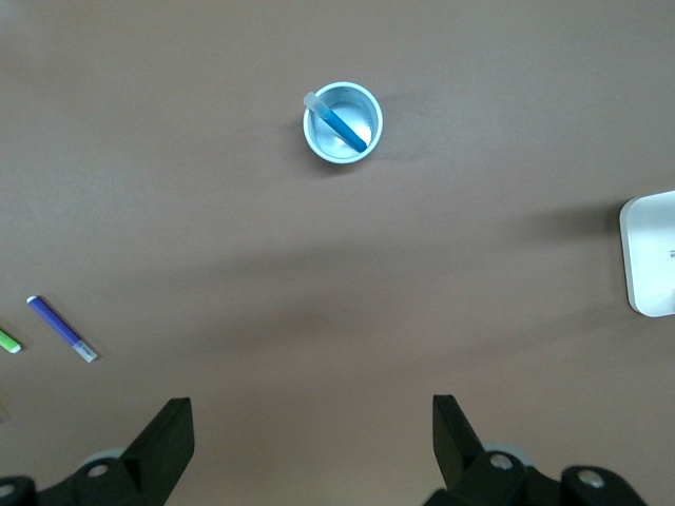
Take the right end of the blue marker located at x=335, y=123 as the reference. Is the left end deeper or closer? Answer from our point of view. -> closer
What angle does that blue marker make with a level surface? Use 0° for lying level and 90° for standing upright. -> 53 deg
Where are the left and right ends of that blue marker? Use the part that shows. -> x=306, y=95 and x=364, y=150
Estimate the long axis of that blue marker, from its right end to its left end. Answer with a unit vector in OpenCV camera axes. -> [-0.52, -0.23, -0.82]
